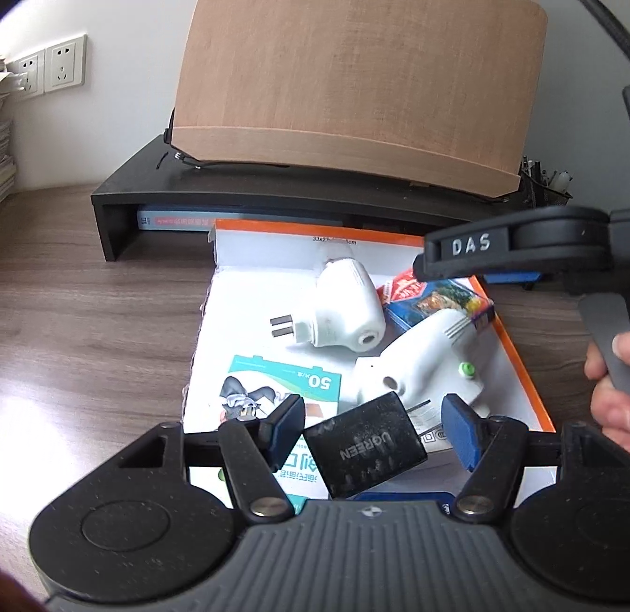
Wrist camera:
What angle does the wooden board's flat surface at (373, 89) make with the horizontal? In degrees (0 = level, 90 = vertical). 75°
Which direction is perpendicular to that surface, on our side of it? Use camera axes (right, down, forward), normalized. [0.05, 0.46, -0.89]
